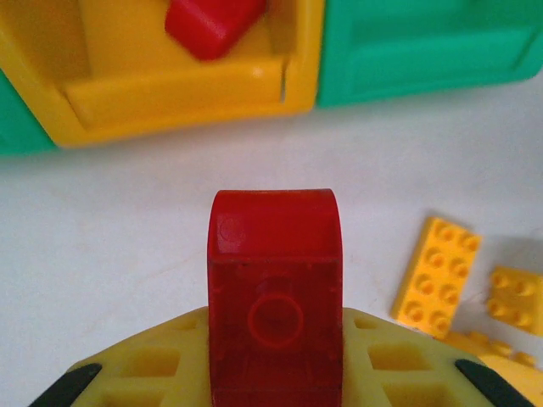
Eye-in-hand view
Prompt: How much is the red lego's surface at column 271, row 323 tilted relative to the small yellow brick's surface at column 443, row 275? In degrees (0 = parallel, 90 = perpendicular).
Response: 3°

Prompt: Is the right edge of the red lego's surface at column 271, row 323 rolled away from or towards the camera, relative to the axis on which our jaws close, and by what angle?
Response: 3° away

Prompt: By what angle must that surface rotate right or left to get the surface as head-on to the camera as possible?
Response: turn it 3° left

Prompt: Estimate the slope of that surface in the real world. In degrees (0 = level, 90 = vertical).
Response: 4°

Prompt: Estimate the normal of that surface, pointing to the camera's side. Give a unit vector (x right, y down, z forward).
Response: (0.04, 0.00, -1.00)

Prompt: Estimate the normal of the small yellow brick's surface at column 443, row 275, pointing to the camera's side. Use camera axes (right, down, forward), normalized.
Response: (0.08, -0.02, -1.00)

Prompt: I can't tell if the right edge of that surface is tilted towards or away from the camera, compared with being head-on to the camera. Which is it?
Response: away

